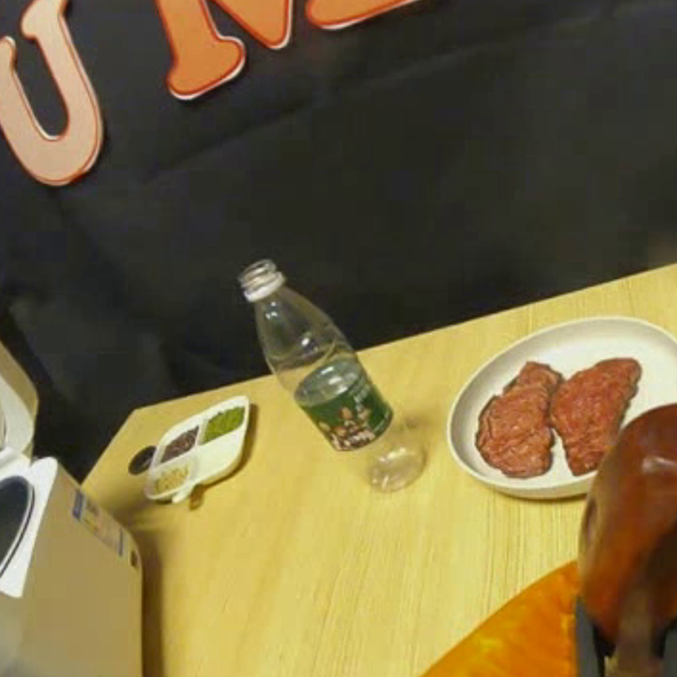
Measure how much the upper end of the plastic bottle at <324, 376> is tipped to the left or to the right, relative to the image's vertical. 36 deg left
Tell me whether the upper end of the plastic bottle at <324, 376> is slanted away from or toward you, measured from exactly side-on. toward
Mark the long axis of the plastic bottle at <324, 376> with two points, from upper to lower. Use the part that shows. <249, 265> and <409, 482>
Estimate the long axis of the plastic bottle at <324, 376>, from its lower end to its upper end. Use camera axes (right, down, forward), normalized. x=-0.51, y=-0.82, z=-0.24
